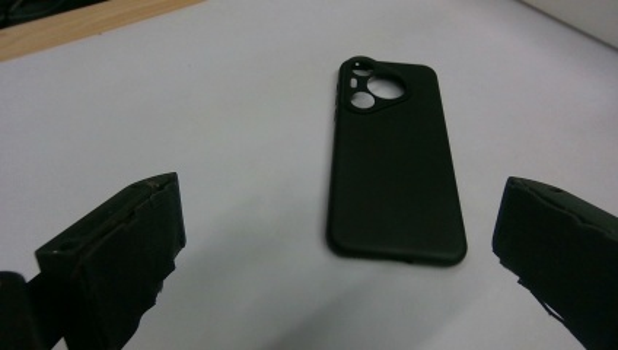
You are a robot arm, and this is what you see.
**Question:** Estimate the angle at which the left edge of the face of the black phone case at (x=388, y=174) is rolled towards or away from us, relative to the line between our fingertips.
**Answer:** towards us by 1 degree

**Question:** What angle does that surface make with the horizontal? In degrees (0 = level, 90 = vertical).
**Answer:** 0 degrees

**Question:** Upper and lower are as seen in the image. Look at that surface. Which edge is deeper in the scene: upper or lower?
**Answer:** the upper edge

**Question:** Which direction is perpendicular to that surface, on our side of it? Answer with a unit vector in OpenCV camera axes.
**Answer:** (0.03, -0.54, -0.84)

